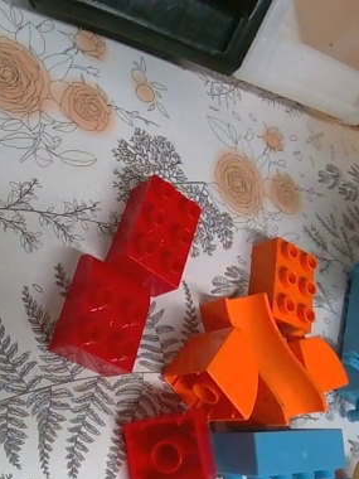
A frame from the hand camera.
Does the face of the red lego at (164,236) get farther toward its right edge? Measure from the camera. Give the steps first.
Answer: Normal (right, down, forward): x=0.59, y=-0.31, z=-0.75
Result: Yes.
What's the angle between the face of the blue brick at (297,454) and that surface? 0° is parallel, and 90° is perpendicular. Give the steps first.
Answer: Normal (right, down, forward): x=0.62, y=-0.28, z=-0.73
Other normal: x=0.59, y=-0.31, z=-0.75
Result: 3°.
